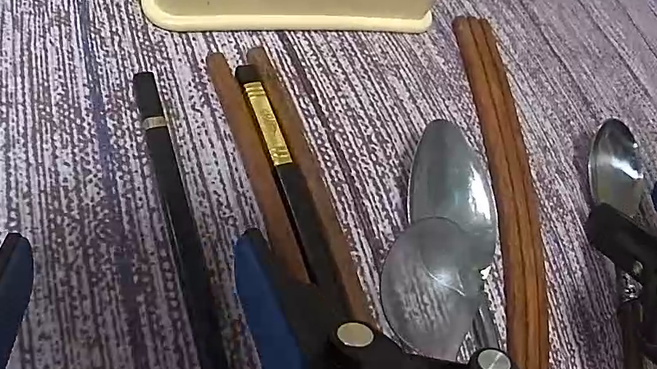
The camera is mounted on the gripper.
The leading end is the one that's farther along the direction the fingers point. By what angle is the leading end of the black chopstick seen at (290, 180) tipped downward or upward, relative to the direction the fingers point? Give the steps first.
Ends: upper (242, 63); lower (333, 299)
Axis, lower to upper (right, down, forward): x=-0.37, y=-0.87, z=0.31
Fingers: x=-0.37, y=-0.39, z=0.84
Result: Up by 41 degrees.
